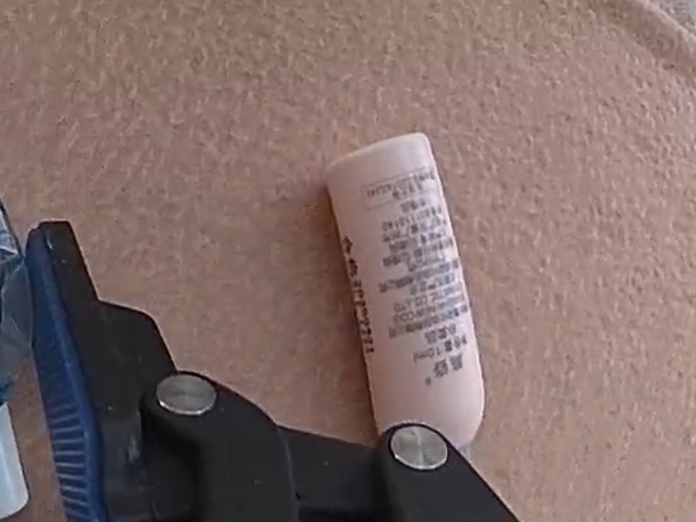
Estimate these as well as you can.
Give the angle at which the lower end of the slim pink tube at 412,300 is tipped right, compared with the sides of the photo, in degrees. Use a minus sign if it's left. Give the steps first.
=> Ends: lower 439,457; upper 373,144
Result: 12
